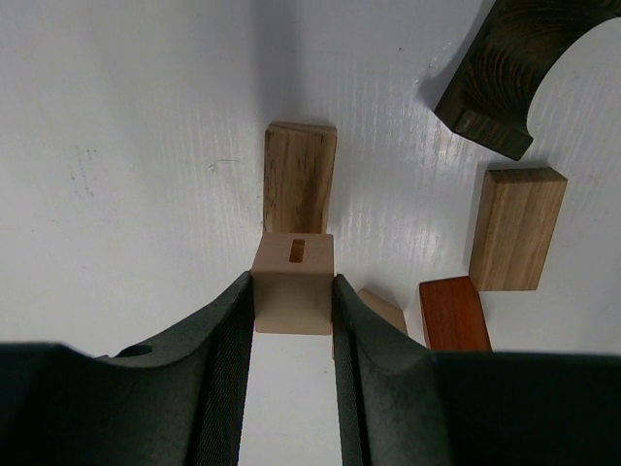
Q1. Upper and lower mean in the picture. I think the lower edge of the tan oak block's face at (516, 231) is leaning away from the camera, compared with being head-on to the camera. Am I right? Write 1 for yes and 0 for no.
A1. 1

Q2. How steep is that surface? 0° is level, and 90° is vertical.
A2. 1 deg.

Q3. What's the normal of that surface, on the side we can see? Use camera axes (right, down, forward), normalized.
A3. x=-0.08, y=0.51, z=-0.86

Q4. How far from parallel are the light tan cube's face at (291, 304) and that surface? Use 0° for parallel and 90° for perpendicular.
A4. 5 deg.

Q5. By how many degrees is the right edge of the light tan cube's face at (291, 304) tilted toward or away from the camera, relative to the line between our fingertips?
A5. Toward by 3 deg.

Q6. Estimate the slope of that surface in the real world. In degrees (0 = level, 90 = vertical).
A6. 5 deg.

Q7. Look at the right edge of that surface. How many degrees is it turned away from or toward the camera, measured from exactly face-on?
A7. Toward by 7 deg.

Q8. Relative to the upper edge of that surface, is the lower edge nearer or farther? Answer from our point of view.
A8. Farther.

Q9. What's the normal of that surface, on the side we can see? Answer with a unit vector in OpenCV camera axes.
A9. x=-0.06, y=0.43, z=-0.90

